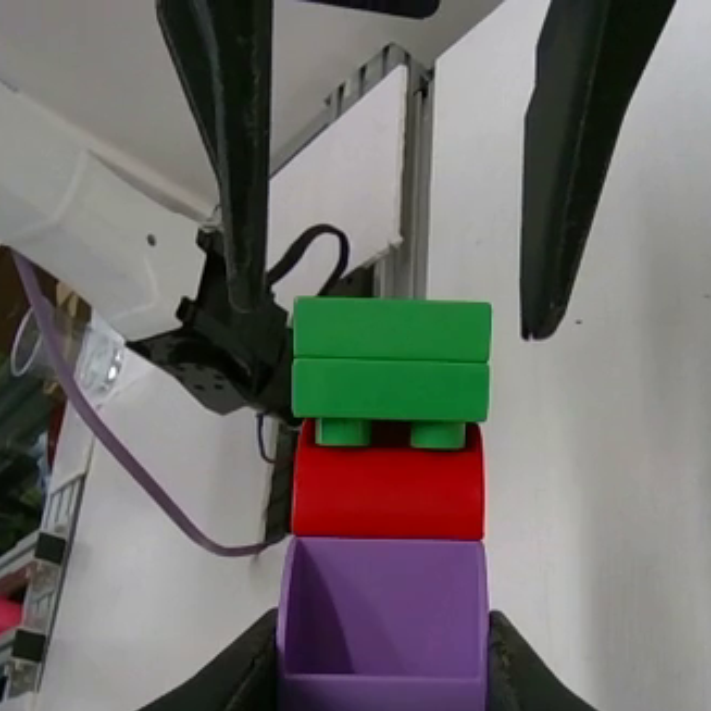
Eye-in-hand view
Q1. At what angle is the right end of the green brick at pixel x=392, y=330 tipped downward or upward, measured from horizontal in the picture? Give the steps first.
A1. Ends: right x=489, y=331; left x=293, y=329
Result: Downward by 1°.

